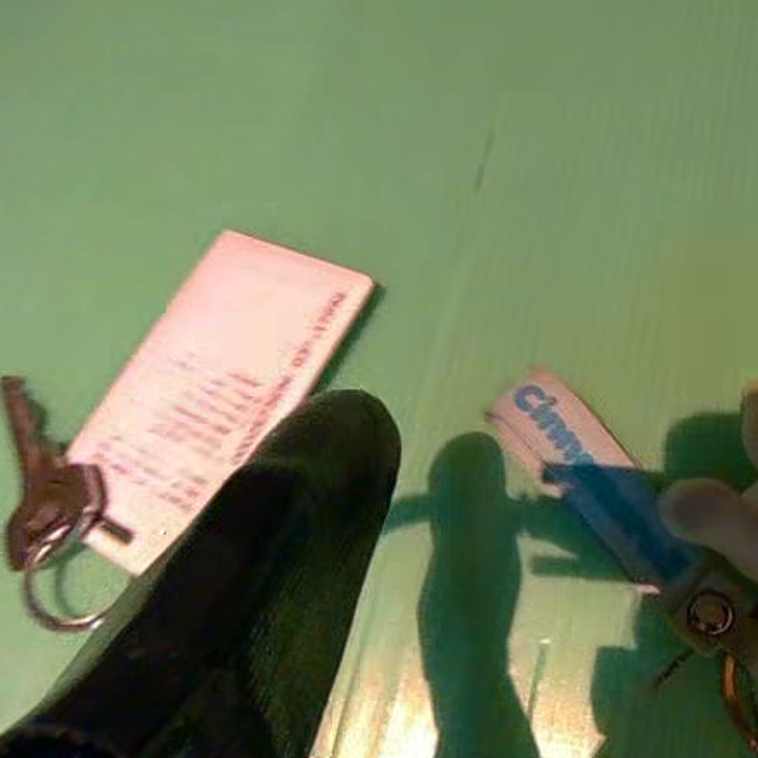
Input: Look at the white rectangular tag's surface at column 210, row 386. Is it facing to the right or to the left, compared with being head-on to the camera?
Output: To the left
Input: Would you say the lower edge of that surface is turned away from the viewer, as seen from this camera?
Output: No
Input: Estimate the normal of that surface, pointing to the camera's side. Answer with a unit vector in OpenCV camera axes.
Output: [-0.36, -0.45, -0.81]
